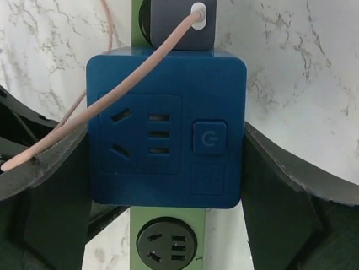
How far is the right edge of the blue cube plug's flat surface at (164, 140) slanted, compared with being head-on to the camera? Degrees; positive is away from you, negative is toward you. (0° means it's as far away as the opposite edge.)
-6
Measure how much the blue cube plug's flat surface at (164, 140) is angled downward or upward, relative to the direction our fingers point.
44° up
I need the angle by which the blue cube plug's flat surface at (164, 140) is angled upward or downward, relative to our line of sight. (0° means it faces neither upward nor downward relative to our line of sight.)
15° down
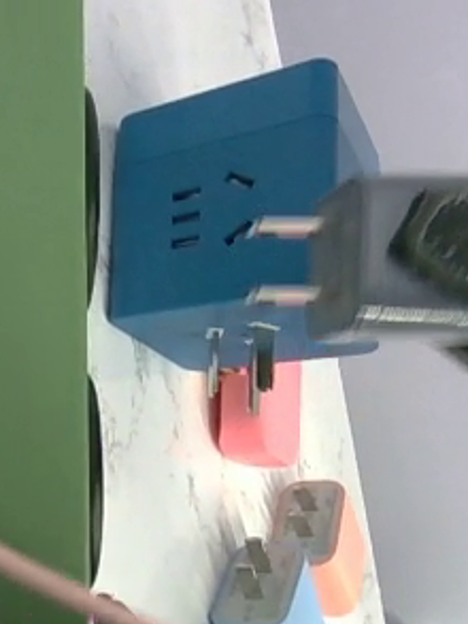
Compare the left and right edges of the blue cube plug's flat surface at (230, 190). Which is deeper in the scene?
left
